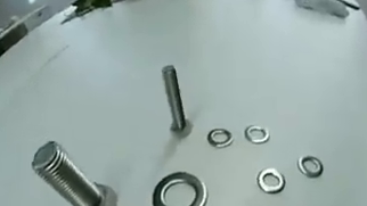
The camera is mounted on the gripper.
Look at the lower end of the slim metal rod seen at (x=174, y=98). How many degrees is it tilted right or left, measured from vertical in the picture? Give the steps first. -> Ends: lower (x=181, y=131); upper (x=167, y=66)
Result: 12 deg right.
